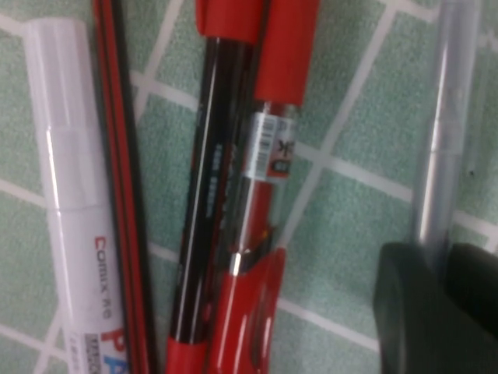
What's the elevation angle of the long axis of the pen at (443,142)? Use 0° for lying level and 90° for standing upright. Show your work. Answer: Ends: upper (465,0); lower (423,273)
Axis, lower to upper (right, down, forward): (0.08, -0.98, -0.17)
Up: (-0.05, 0.18, -0.98)
Result: 1 degree
